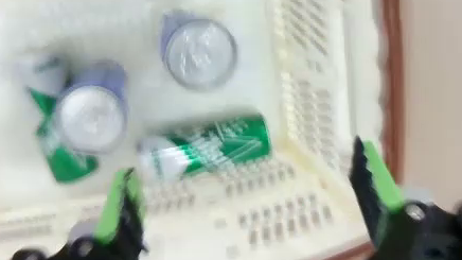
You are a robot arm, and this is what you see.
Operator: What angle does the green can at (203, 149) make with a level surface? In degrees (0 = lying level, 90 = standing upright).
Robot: 0 degrees
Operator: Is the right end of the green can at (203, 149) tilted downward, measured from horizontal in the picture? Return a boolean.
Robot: False
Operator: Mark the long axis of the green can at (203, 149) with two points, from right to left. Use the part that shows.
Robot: (268, 134) and (138, 162)
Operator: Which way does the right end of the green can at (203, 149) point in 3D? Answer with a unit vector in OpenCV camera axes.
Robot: [0.96, -0.21, 0.20]
